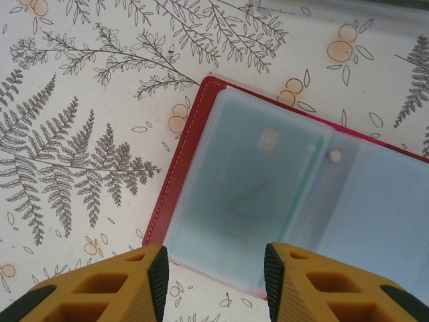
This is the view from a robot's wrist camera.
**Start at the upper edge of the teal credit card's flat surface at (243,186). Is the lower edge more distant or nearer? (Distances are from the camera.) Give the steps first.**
Normal (right, down, forward): x=-0.07, y=0.10, z=-0.99
Result: more distant

